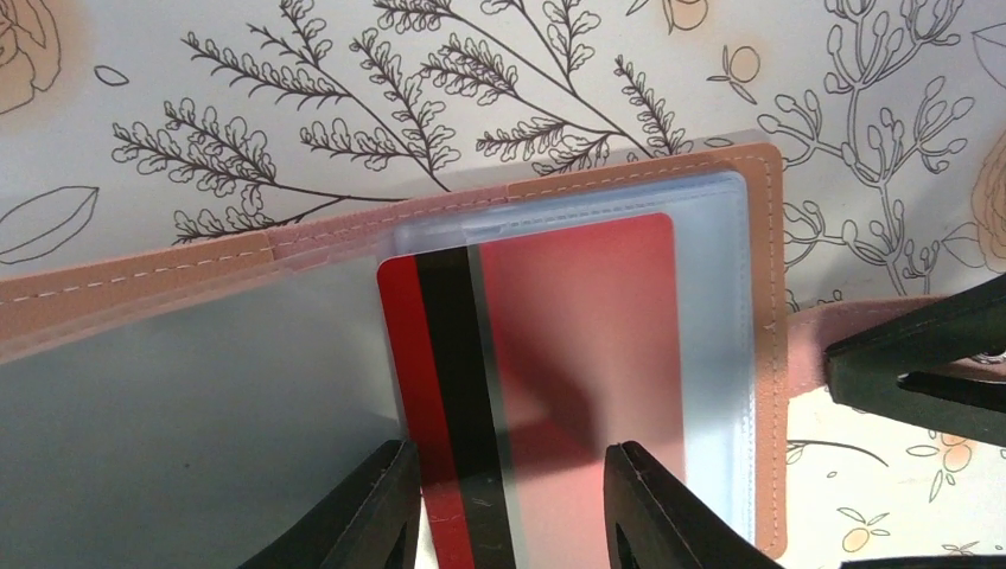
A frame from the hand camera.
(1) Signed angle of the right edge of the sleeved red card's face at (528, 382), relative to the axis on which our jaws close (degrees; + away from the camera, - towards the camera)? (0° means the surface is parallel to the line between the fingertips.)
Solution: 14
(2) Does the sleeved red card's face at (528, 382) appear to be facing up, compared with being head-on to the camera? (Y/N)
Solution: N
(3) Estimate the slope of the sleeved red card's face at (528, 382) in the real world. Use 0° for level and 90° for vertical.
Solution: 1°
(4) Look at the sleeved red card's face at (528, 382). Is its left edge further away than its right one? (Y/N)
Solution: N
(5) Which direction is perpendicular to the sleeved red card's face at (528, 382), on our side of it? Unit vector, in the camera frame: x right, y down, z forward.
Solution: x=0.22, y=0.25, z=-0.94
